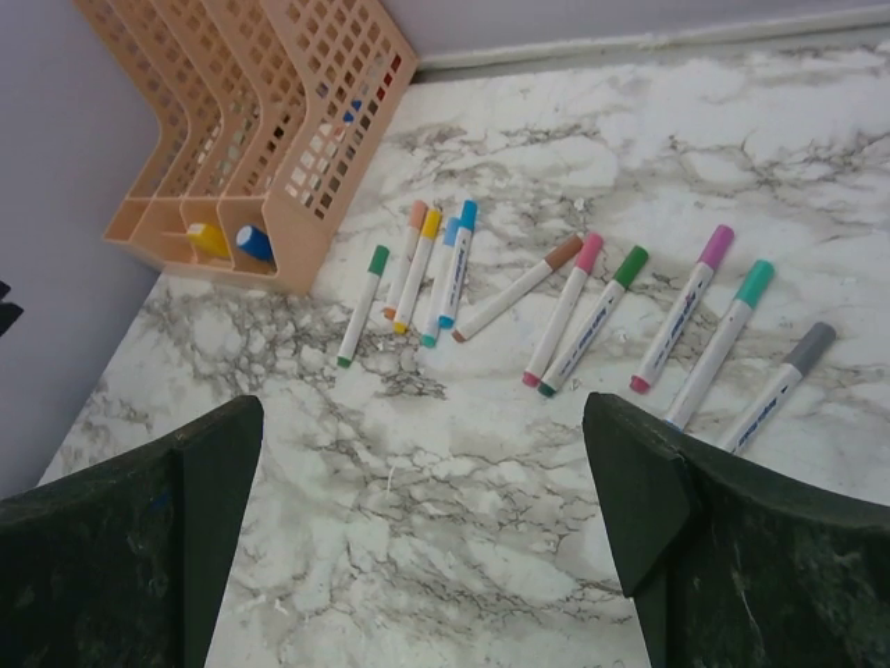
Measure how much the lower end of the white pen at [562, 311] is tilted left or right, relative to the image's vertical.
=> Left by 25 deg
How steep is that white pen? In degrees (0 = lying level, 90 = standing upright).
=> 1 deg
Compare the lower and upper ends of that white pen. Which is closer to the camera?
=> Lower
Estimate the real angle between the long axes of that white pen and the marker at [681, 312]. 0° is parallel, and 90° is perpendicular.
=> 7 deg
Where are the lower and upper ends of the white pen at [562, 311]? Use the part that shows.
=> [528, 385] and [597, 234]
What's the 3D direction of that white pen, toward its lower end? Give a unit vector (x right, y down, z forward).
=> x=-0.44, y=0.88, z=-0.19
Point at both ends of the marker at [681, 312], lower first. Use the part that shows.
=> [636, 392] and [728, 227]
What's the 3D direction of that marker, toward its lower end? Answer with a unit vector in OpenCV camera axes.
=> x=-0.52, y=0.84, z=-0.11
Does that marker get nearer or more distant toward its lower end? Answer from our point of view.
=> Nearer
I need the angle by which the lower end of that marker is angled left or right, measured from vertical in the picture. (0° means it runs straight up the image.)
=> Left by 29 deg
